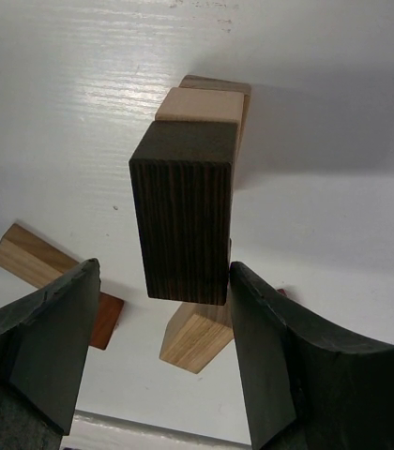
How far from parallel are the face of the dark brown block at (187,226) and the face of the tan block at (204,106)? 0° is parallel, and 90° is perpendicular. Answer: 88 degrees.
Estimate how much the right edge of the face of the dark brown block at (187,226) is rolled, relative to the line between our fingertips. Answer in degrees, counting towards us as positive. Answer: 9
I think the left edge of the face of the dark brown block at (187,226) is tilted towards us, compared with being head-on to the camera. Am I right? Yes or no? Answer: No.
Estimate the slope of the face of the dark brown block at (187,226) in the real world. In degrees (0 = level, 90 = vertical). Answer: 2 degrees.
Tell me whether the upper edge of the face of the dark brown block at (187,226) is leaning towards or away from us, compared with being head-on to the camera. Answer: Towards.
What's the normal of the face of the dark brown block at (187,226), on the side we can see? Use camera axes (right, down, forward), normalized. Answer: (-0.12, 0.59, -0.80)
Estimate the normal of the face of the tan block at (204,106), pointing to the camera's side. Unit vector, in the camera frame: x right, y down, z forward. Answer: (0.05, -0.78, -0.62)
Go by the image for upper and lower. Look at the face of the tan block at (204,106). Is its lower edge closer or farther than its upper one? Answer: Closer.
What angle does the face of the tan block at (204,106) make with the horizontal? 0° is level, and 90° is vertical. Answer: 90 degrees.
